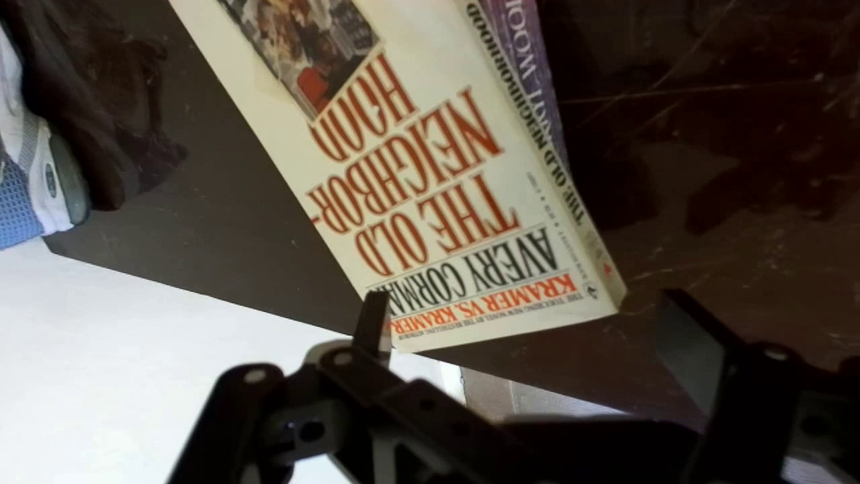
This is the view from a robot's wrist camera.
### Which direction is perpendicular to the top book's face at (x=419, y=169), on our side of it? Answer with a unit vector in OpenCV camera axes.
[-0.51, 0.44, -0.74]

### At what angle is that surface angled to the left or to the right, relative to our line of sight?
Left by 34°.

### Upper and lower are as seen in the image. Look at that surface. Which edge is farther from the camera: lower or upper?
Lower.

